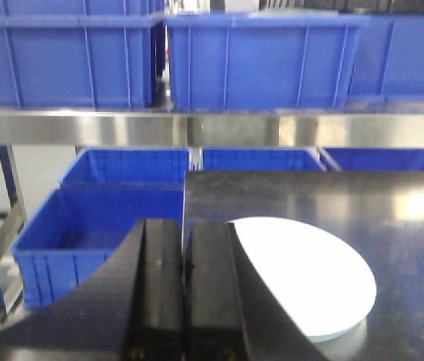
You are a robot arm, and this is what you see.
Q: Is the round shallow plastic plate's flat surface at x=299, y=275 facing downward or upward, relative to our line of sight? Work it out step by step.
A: Normal (right, down, forward): (0.05, -0.89, -0.44)
Result: Up
